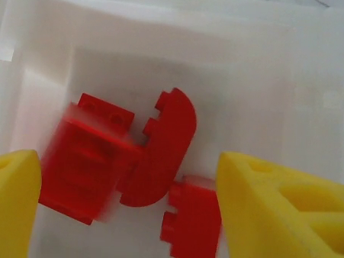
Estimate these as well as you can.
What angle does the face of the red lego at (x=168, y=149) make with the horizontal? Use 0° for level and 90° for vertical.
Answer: 4°
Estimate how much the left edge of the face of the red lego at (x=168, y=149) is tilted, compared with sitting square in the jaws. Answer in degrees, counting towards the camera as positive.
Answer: -5
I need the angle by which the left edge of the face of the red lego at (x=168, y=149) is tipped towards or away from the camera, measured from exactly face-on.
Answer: 2° towards the camera
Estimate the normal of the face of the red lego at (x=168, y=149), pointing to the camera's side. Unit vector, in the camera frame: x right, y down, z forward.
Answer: x=0.05, y=-0.04, z=-1.00
